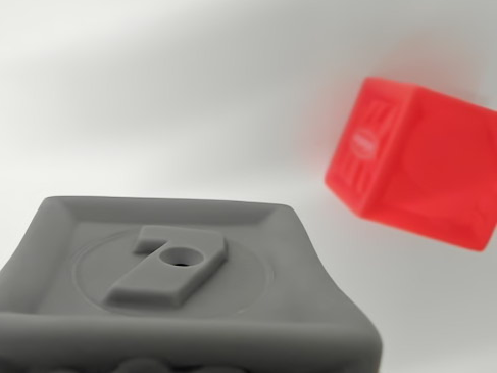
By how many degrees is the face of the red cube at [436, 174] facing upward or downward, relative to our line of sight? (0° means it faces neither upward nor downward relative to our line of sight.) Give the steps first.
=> Normal (right, down, forward): (0.12, 0.26, -0.96)
Result: 15° downward
